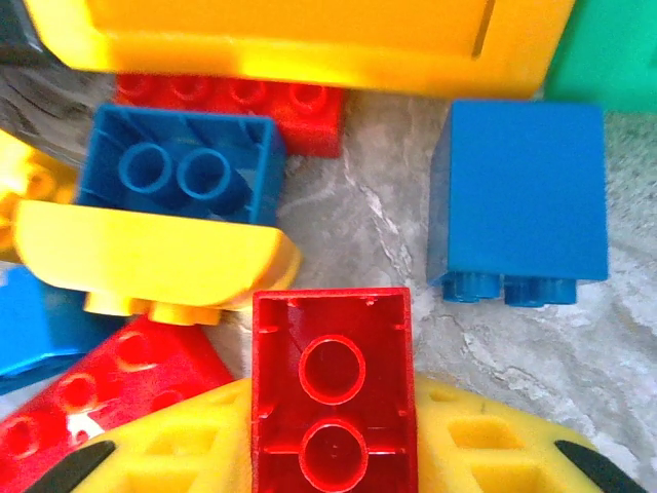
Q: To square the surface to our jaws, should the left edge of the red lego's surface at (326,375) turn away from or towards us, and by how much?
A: turn it 6 deg towards us
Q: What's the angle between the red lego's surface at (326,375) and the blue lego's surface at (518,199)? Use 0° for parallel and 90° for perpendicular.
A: 1 deg
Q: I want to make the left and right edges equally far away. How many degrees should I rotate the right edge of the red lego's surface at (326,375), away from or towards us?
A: turn it 7 deg away from us
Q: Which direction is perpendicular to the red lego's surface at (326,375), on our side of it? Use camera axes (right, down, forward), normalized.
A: [-0.11, -0.19, -0.98]
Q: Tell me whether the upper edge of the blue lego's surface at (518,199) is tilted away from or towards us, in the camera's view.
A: away
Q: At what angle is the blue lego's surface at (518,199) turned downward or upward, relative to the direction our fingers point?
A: 35 deg up
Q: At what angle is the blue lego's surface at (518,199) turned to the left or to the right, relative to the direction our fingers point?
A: 6 deg left
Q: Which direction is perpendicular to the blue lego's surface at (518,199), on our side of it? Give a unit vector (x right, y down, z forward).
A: [-0.09, -0.18, -0.98]
